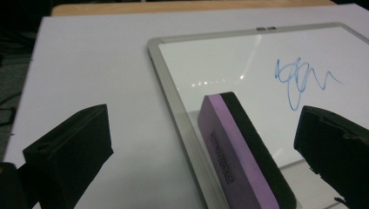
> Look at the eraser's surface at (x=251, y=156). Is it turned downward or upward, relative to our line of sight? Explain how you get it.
Normal (right, down, forward): [0.02, -0.62, -0.79]
Result: Up.
